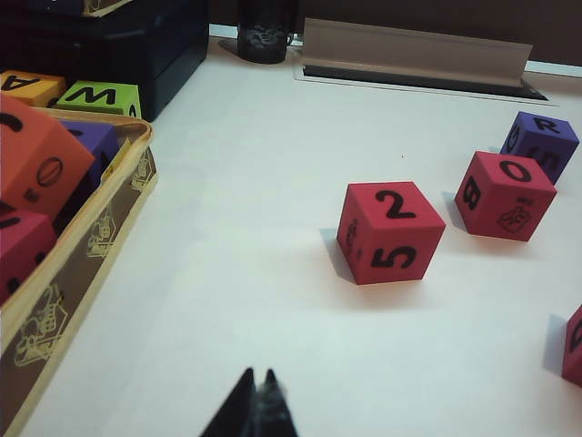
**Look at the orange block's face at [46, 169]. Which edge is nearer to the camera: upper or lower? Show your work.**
Normal (right, down, forward): (0.91, 0.39, -0.13)
Result: The upper edge

